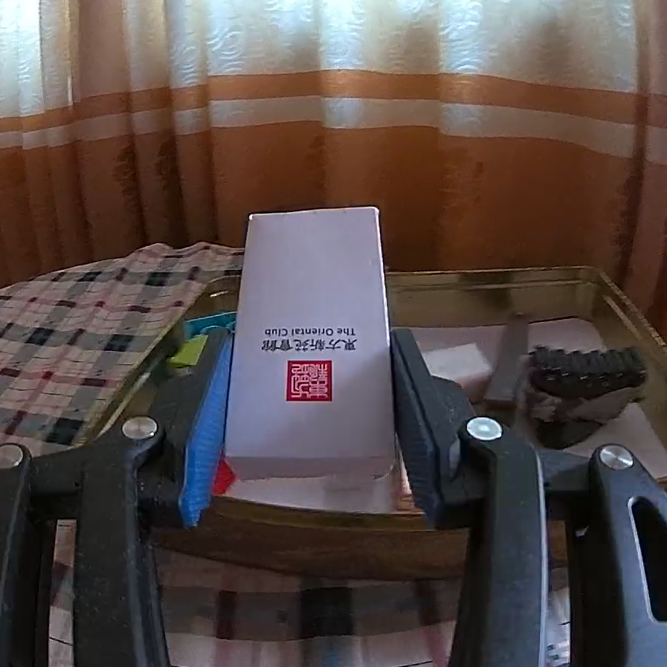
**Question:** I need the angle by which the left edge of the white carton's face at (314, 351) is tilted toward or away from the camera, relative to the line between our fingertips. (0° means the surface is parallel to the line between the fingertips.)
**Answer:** 5° away from the camera

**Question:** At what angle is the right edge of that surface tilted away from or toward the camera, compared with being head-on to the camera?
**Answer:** 5° toward the camera

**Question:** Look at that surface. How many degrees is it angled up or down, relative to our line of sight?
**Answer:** 24° up

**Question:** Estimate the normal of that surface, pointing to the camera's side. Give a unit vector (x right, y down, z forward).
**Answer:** [-0.04, -0.45, -0.89]

